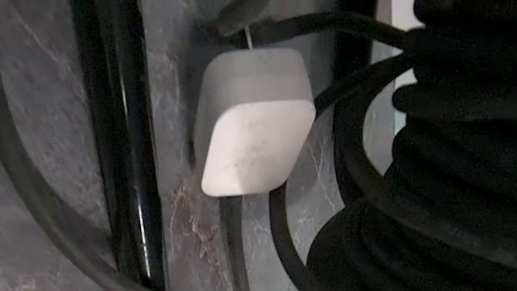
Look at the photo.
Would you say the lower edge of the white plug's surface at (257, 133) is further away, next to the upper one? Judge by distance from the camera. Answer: Yes.
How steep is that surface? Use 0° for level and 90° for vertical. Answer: 59°.
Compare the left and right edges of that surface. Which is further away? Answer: The right edge.
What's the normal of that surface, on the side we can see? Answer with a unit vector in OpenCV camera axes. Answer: [0.20, 0.76, -0.62]
